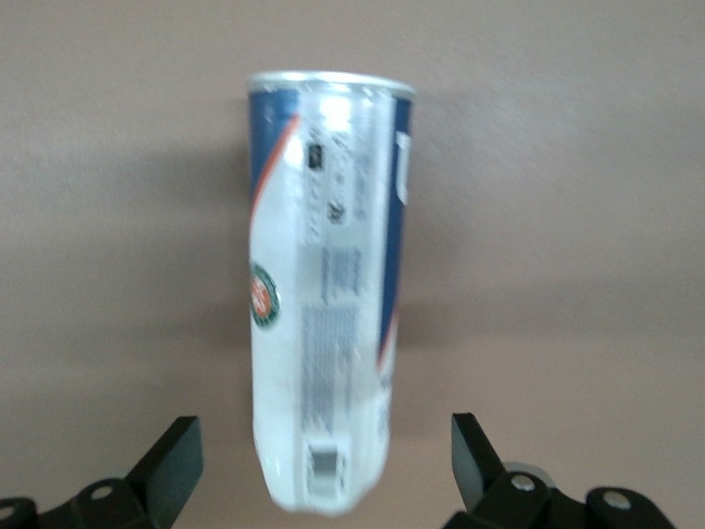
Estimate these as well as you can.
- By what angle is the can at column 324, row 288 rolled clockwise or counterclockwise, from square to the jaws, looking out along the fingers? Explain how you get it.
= Ends: lower column 320, row 515; upper column 327, row 72
Axis, upper to lower (right, down, forward): [-0.03, 0.97, 0.25]
Fingers: [0.00, -0.11, 0.99]
Result: clockwise by 3 degrees
